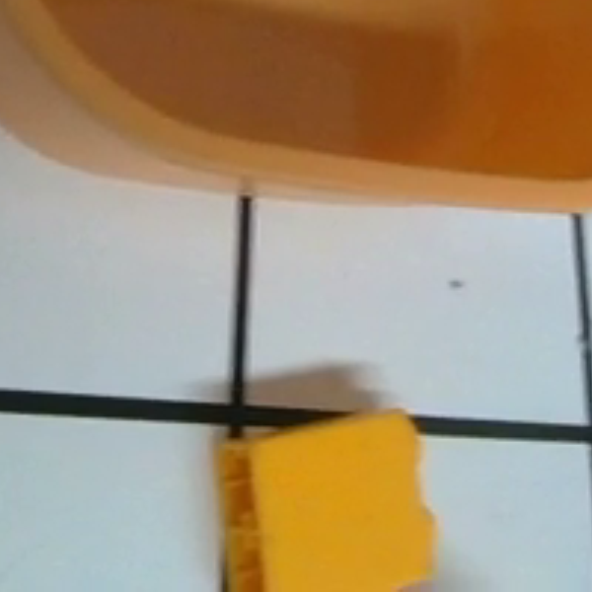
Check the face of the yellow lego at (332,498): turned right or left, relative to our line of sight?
Right.
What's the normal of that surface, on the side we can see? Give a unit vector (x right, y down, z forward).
[0.52, -0.11, -0.85]
